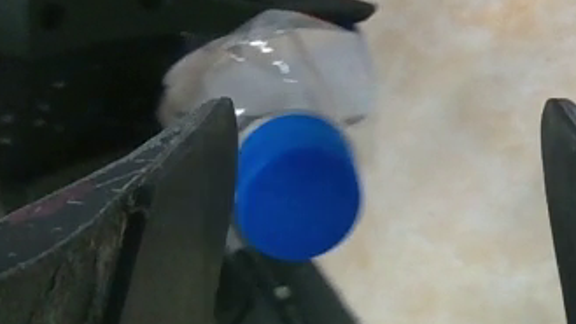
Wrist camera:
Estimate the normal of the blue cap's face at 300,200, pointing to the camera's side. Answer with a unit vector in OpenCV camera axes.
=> [0.10, 0.35, -0.93]
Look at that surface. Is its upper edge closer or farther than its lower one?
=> closer
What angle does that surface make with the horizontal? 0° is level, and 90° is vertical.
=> 64°
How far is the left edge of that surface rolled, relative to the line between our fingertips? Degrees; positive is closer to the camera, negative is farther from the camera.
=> 14
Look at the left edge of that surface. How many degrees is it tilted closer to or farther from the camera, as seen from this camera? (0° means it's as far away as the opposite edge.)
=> 7° closer
